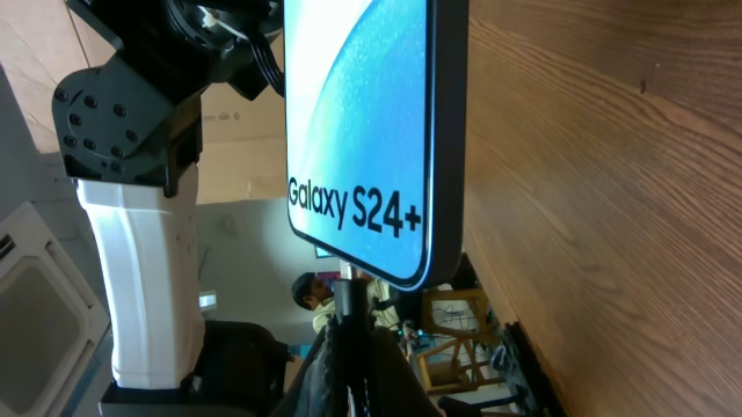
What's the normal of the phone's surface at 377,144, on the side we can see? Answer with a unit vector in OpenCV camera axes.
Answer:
(-0.85, 0.05, -0.52)
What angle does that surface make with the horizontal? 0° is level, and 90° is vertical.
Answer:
27°
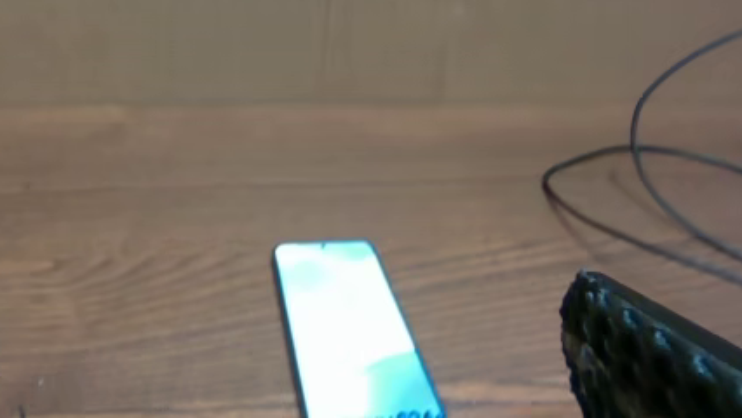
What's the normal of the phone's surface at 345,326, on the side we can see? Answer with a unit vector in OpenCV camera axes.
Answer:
(0.13, -0.80, -0.58)
